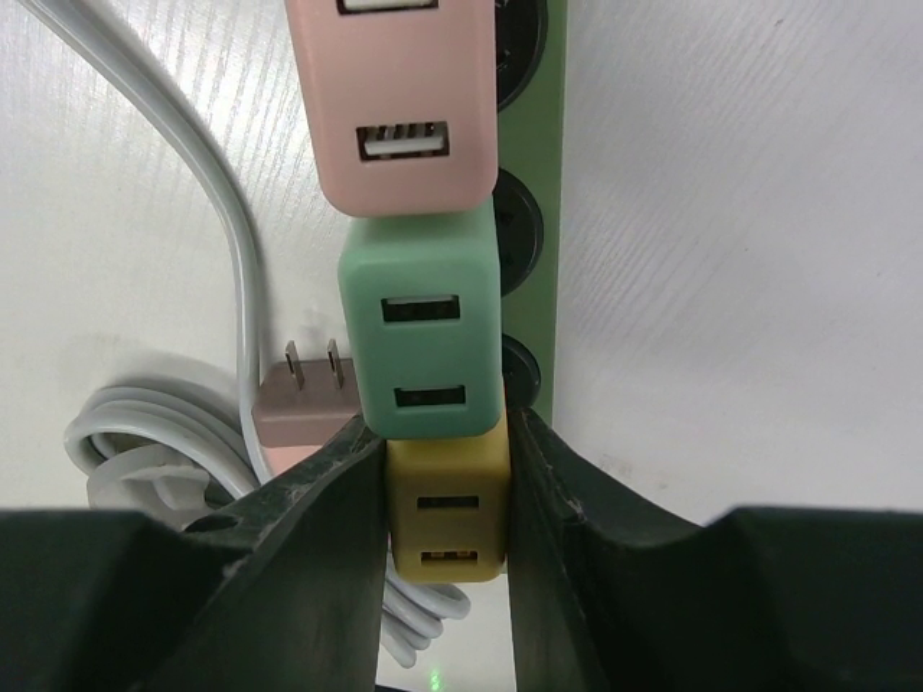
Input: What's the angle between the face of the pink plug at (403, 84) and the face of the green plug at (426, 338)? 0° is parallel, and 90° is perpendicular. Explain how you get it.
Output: Normal (right, down, forward): [0.07, 0.58, -0.81]
Other normal: [0.06, 0.55, -0.83]
Result: 2 degrees.
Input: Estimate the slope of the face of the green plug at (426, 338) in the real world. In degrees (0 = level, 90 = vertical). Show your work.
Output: Normal (right, down, forward): [0.06, 0.55, -0.83]
Up: [0.02, 0.58, -0.81]
Result: 3 degrees.
